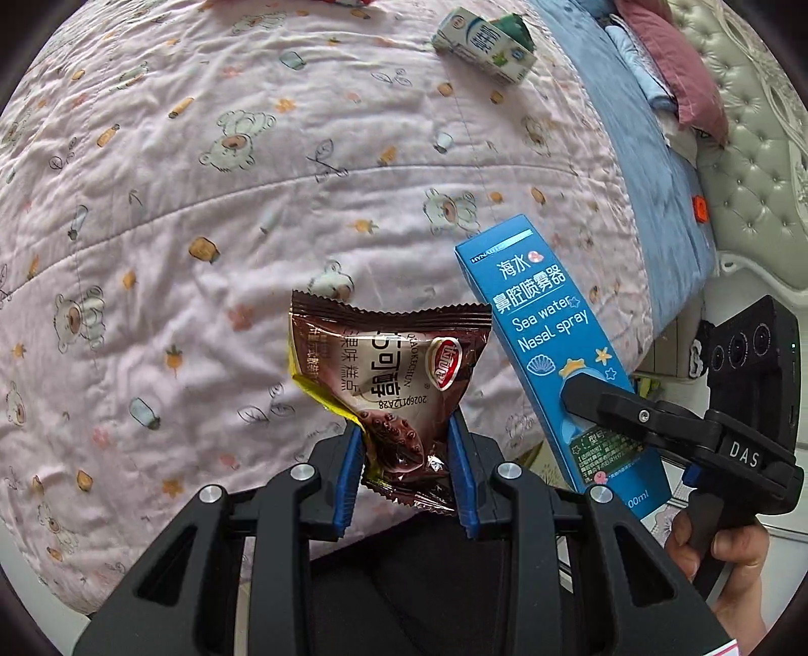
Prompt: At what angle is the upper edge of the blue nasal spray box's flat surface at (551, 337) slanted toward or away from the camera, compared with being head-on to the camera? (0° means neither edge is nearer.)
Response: away by 16 degrees

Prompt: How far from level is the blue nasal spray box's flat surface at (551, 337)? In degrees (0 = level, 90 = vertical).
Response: 45 degrees

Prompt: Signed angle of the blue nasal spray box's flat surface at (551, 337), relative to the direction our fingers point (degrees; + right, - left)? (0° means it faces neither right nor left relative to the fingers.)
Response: -19

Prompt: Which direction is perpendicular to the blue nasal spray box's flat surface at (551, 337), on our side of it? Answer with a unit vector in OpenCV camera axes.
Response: x=-0.27, y=-0.30, z=-0.92

